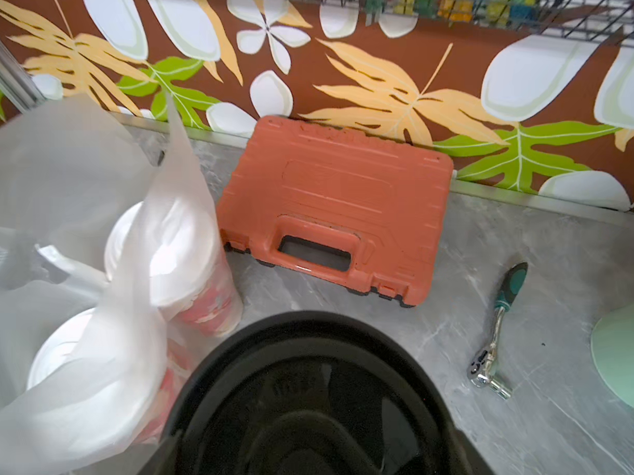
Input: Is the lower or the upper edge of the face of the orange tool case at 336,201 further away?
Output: Upper.
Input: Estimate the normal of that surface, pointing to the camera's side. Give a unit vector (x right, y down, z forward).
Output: x=-0.02, y=-0.48, z=-0.88
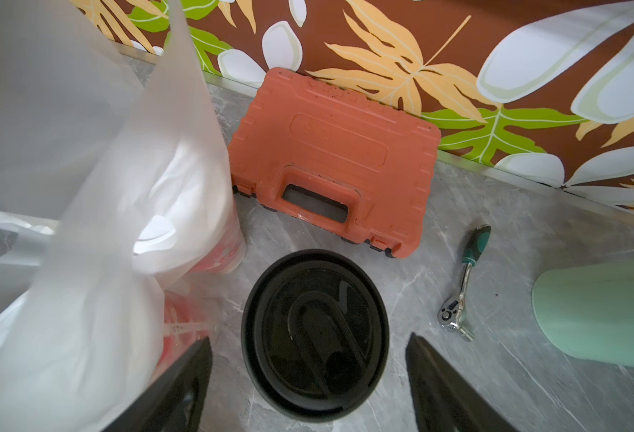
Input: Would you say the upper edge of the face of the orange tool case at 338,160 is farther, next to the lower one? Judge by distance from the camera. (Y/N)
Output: Y
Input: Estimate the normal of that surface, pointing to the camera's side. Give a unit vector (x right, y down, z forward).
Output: x=0.12, y=-0.33, z=-0.94
